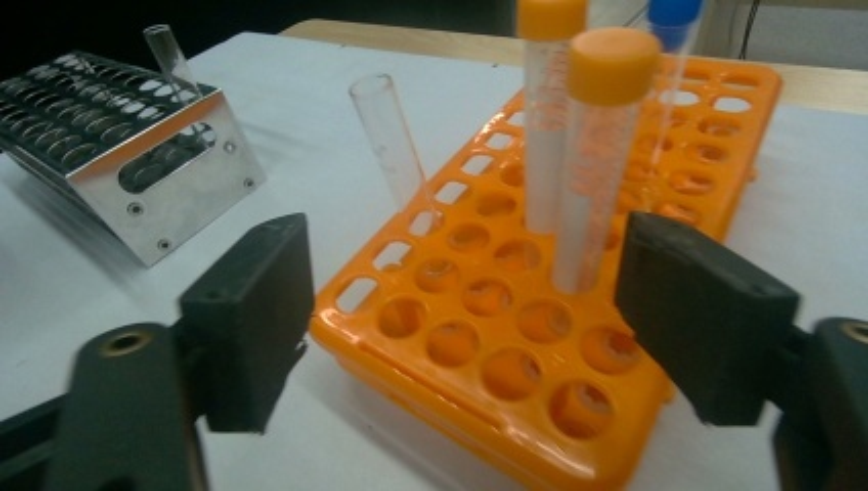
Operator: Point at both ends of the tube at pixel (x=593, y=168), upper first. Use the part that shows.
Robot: (x=617, y=27) and (x=570, y=293)
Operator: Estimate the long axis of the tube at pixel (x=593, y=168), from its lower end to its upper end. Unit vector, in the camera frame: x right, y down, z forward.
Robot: [-0.12, -0.68, -0.73]
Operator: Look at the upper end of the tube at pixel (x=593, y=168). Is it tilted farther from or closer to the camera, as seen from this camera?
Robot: Closer
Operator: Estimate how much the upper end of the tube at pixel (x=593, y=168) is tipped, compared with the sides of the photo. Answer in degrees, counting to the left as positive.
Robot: -10
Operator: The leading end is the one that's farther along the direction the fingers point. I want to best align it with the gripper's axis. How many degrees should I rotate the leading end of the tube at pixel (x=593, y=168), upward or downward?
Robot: Turn it up by 61°
